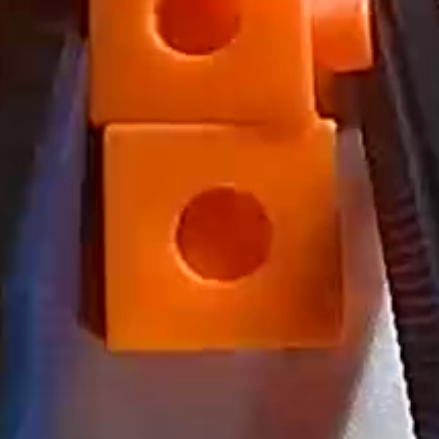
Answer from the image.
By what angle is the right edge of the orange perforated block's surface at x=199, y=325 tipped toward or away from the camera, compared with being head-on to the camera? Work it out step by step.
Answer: Normal (right, down, forward): x=0.06, y=0.16, z=-0.98
Result: 2 degrees away from the camera
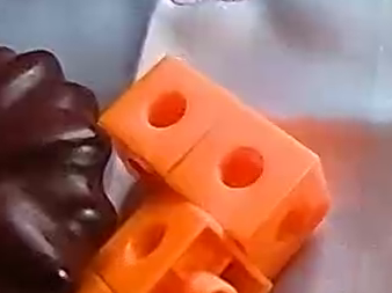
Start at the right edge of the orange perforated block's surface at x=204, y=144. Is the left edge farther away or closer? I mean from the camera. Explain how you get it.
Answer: Normal (right, down, forward): x=-0.25, y=-0.52, z=-0.82
Result: farther away
